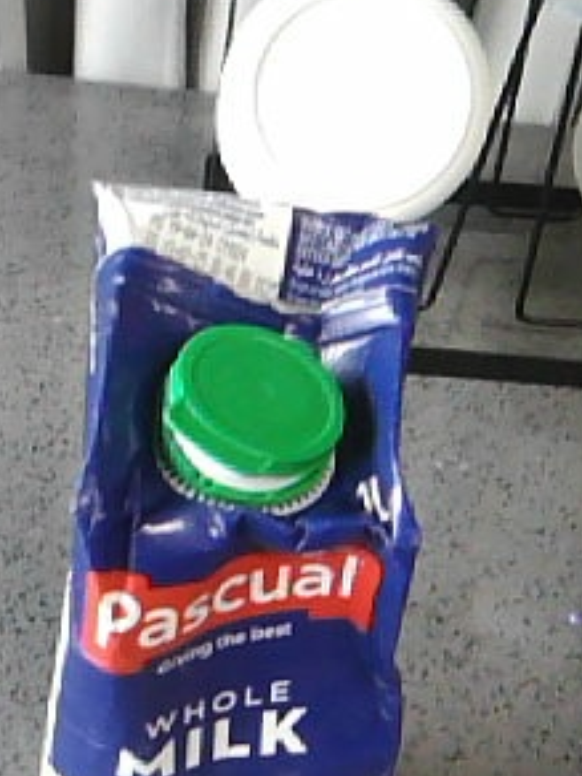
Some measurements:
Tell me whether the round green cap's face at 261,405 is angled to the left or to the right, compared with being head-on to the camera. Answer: Right
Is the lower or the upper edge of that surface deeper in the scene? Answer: Upper
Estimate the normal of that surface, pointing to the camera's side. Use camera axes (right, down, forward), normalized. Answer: [0.34, -0.63, -0.70]
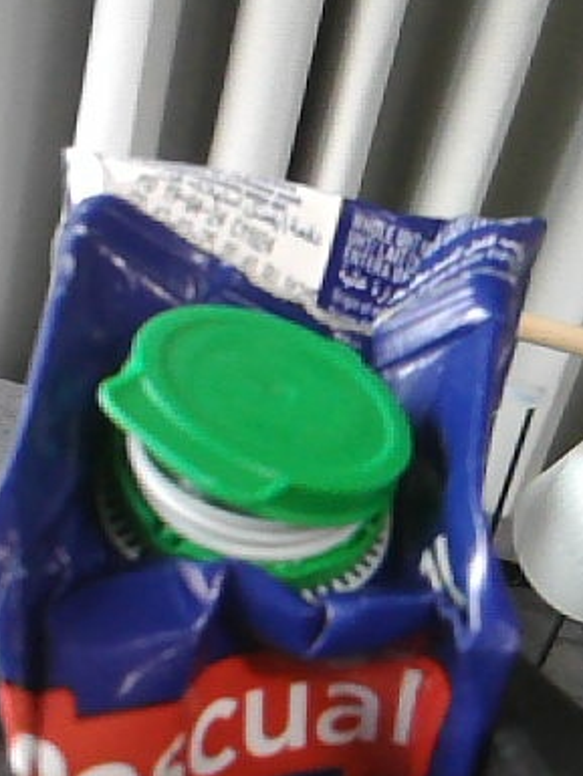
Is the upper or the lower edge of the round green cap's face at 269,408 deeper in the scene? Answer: Upper
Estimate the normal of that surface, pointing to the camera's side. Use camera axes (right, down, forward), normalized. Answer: [0.36, -0.73, -0.59]
